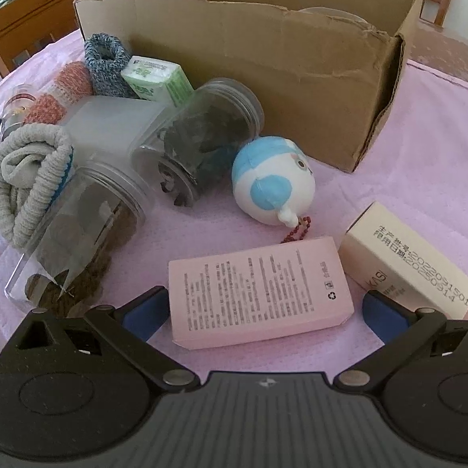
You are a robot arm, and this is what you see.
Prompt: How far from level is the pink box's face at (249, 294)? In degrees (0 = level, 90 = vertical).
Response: 5°

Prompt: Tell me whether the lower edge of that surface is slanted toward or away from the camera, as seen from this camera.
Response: toward

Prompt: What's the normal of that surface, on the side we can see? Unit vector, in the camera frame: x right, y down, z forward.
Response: x=-0.09, y=-0.43, z=-0.90

